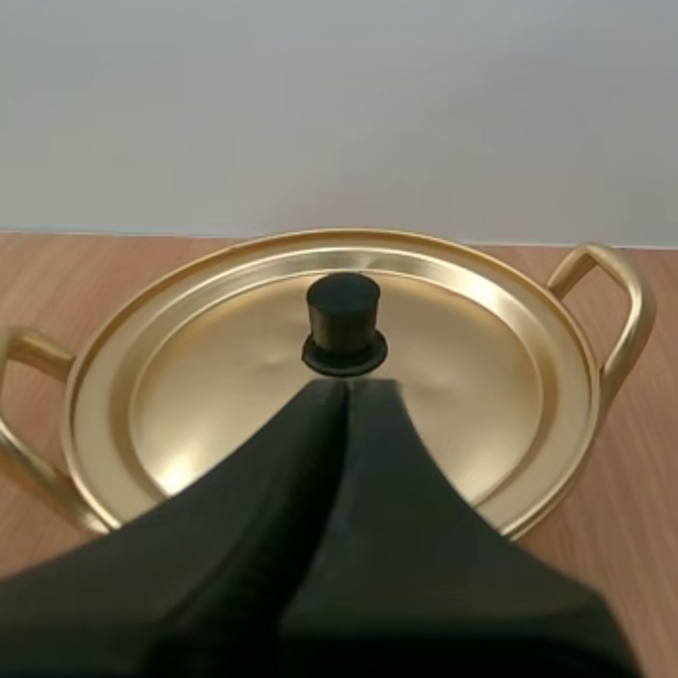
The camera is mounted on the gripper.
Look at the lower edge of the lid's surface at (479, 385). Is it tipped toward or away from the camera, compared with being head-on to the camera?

toward

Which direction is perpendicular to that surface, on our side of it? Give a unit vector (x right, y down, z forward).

[-0.01, -0.82, -0.57]

